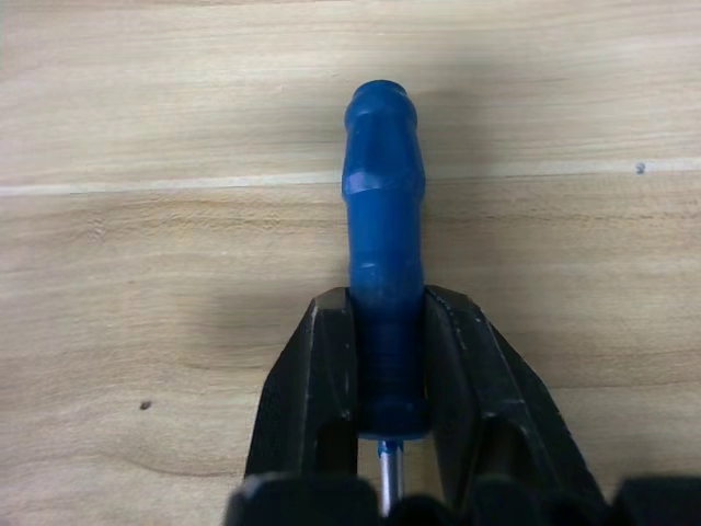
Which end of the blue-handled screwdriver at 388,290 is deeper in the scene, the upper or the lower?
upper
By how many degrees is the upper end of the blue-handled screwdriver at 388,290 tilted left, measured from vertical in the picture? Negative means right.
2
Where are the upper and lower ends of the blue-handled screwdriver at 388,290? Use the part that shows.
379,80 and 397,513
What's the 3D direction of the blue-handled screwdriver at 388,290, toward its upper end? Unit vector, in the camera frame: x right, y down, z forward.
(-0.02, -0.97, 0.25)
